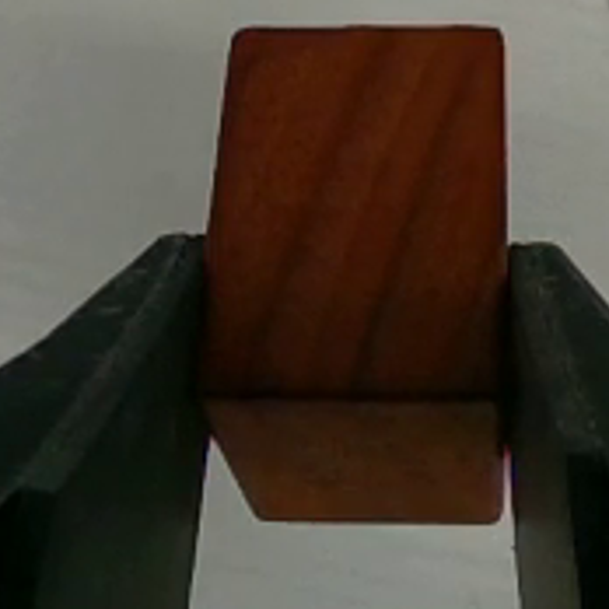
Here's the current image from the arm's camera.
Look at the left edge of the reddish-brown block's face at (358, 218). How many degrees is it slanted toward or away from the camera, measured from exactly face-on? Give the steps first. Normal (right, down, forward): (-0.16, -0.27, -0.95)
Result: away by 8°
